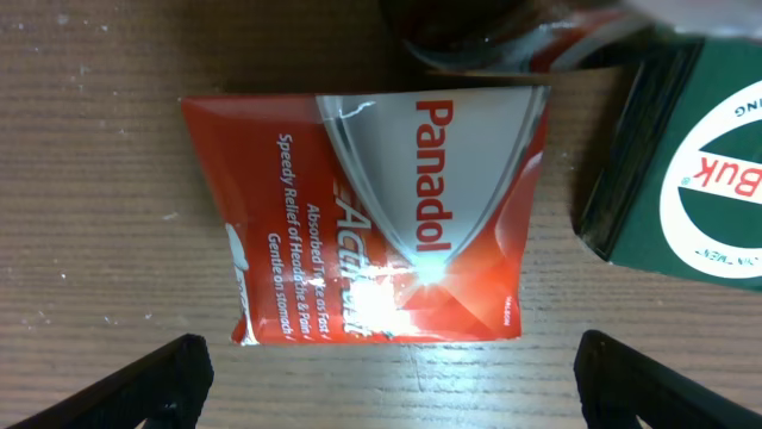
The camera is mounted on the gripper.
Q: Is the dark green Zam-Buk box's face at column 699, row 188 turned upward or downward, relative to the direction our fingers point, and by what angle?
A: Up by 5 deg.
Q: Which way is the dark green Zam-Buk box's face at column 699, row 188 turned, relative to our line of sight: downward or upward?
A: Down.
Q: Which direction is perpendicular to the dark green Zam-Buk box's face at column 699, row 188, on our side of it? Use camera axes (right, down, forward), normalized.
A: [-0.04, 0.35, -0.93]
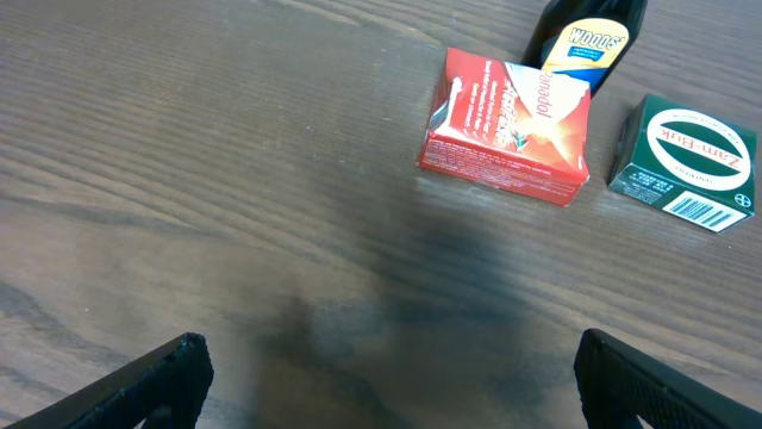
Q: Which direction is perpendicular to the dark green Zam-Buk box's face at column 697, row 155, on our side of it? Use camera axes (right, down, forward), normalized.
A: [0.03, -0.44, -0.90]
